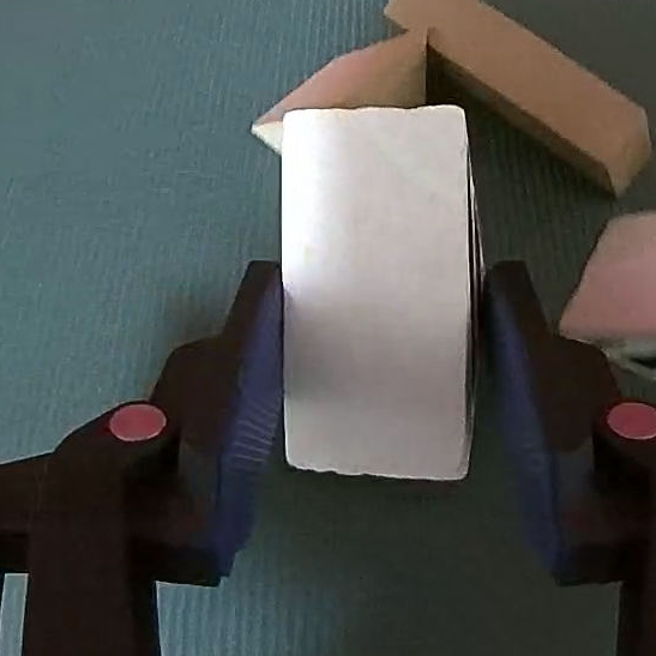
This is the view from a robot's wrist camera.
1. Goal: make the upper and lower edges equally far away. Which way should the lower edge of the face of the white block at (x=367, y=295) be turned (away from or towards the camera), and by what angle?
Turn it 7 degrees towards the camera
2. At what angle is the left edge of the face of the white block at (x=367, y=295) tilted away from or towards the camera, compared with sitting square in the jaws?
11 degrees away
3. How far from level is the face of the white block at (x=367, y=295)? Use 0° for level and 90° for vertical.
33 degrees
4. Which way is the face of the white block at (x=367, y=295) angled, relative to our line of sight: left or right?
Left
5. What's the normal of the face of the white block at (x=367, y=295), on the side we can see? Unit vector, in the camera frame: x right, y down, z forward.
[-0.26, 0.16, -0.95]
